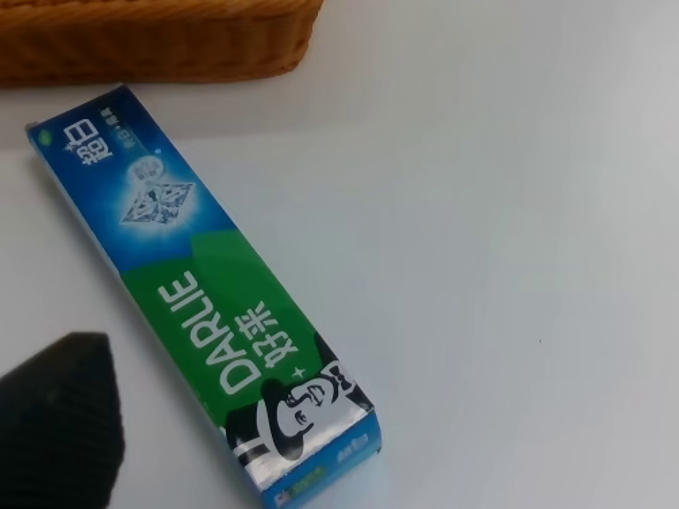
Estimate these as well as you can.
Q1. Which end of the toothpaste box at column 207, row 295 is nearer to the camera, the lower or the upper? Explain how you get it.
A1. Ends: upper column 74, row 101; lower column 335, row 484
Axis, lower to upper (right, down, forward): (-0.55, -0.68, 0.48)
Result: lower

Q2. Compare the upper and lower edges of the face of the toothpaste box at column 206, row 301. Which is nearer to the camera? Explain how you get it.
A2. Normal (right, down, forward): (-0.08, -0.53, -0.84)
Result: lower

